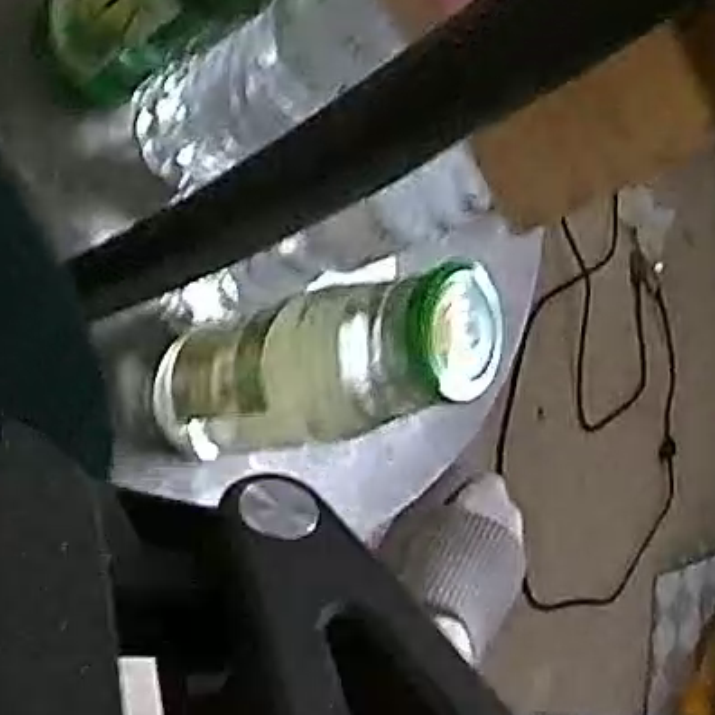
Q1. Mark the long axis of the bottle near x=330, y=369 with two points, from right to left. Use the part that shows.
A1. x=505, y=318 and x=151, y=408

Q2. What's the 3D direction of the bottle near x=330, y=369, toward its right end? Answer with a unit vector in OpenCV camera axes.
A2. [0.73, -0.14, -0.67]

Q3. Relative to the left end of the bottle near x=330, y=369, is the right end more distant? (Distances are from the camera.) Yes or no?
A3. No

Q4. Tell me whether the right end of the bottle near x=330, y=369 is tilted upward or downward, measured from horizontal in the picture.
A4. Upward

